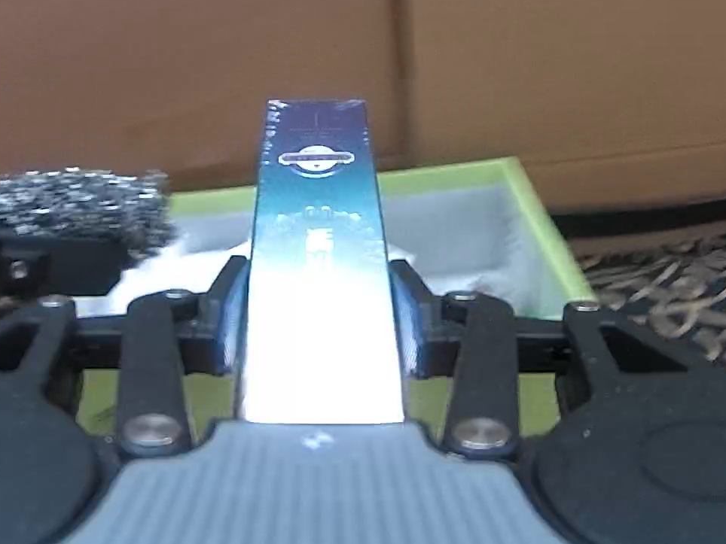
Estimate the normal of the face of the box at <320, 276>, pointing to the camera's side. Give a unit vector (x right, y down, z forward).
x=0.03, y=-0.64, z=-0.77

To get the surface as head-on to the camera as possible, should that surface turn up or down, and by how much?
turn it down by 39°

